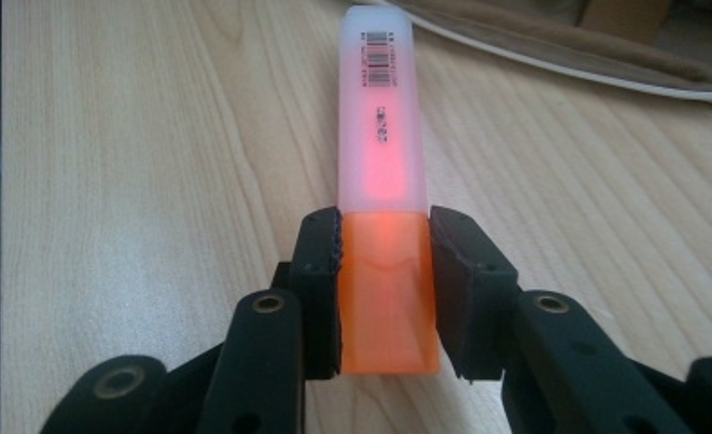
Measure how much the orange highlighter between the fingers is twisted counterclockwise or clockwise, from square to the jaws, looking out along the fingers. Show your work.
Ends: upper column 372, row 5; lower column 391, row 373
Axis, lower to upper (right, down, forward): (-0.02, -0.91, 0.40)
Fingers: (-0.02, -0.31, 0.95)
Result: Counterclockwise by 1 degree.

